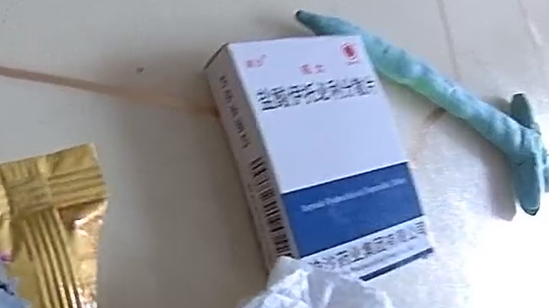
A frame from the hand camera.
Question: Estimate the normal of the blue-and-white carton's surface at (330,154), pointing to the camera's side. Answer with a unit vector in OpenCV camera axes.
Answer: (0.50, -0.32, -0.81)

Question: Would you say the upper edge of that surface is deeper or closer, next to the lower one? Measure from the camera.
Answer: Deeper.

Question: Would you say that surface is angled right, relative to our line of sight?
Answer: Yes.

